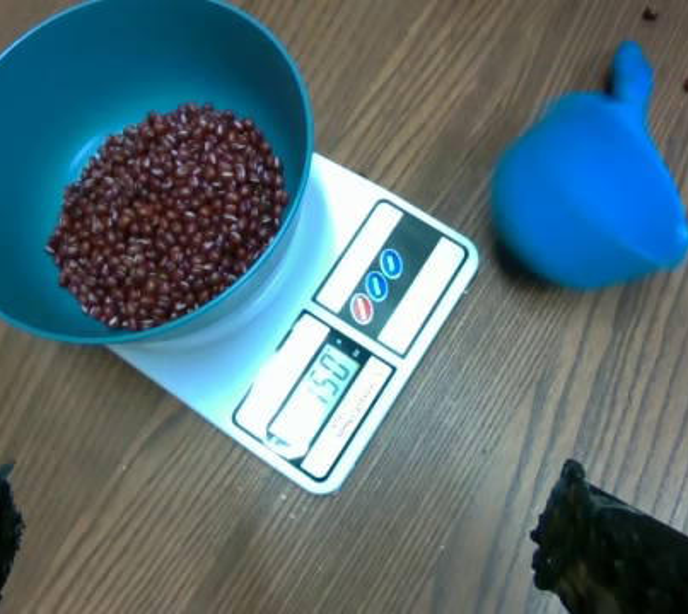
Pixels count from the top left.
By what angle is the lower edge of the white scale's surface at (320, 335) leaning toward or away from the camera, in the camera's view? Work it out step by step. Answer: Normal (right, down, forward): x=0.01, y=-0.23, z=-0.97
Result: 10 deg toward
